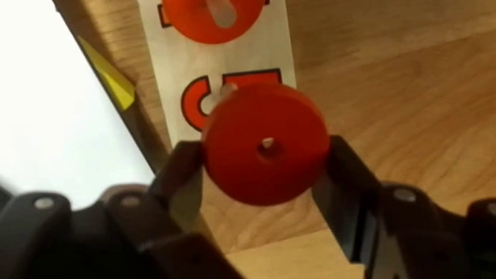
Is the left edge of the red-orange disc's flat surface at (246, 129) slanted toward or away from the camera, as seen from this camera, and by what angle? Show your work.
Normal (right, down, forward): (0.13, 0.29, -0.95)
Result: Toward the camera by 8°.

